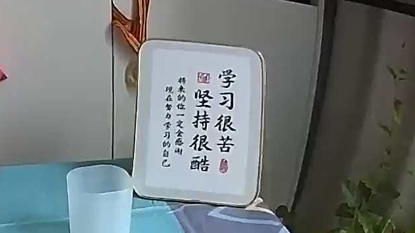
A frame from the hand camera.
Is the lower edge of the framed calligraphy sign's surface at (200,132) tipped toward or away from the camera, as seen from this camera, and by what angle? 5° toward
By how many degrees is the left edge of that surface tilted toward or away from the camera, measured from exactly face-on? 6° toward
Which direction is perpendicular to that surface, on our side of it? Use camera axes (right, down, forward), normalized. [0.13, -0.13, -0.98]
